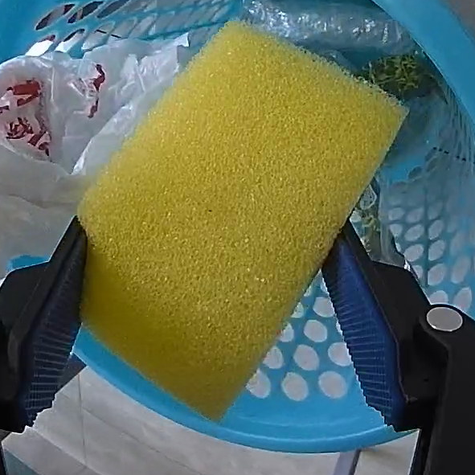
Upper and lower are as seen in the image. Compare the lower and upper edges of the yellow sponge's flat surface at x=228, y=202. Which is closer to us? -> the lower edge
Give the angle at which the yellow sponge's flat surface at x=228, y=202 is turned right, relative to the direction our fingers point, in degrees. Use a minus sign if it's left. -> -7
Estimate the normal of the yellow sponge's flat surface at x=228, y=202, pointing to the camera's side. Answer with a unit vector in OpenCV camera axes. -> [-0.04, -0.22, -0.97]
